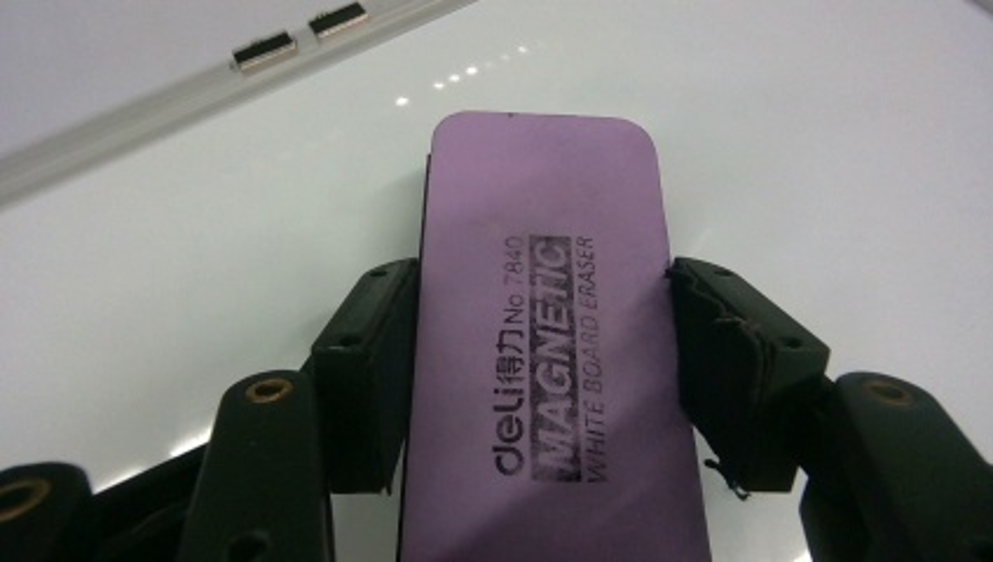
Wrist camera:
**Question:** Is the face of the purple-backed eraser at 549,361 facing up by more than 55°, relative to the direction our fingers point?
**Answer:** no

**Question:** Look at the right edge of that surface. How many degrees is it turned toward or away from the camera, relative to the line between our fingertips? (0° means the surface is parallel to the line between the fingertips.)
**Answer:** away from the camera by 2°

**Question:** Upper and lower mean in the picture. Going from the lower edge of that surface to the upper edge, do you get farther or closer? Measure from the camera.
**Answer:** farther

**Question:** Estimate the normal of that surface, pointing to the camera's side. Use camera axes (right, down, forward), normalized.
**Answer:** [0.04, -0.40, -0.92]

